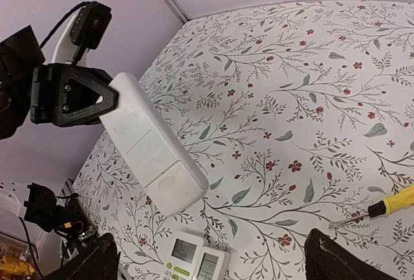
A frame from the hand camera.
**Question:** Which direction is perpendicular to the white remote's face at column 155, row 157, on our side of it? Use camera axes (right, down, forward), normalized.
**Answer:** (-0.34, 0.10, -0.94)

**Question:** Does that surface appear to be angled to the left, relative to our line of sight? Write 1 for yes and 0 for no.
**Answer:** 1

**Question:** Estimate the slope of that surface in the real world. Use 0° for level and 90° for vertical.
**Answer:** 39°

